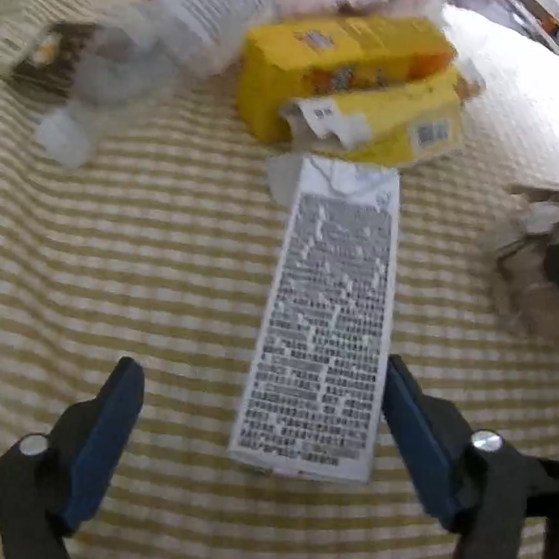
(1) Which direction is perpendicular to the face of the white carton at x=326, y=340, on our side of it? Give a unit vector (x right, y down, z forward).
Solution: (0.02, -0.41, -0.91)
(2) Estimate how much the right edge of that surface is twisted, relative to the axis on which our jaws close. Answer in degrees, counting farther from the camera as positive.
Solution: -2
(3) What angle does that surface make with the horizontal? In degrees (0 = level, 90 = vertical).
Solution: 9°
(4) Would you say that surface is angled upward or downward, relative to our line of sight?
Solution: up
